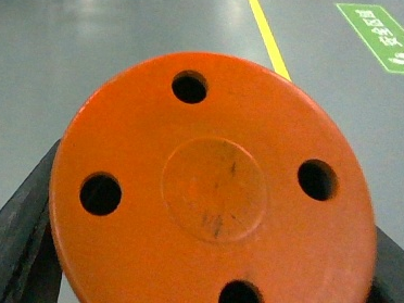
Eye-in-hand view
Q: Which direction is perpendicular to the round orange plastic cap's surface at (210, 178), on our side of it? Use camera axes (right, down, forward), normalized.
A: (0.13, 0.01, -0.99)
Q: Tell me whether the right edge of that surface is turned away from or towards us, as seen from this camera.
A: away from us
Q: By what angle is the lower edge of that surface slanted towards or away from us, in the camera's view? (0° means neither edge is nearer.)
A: 4° away from us
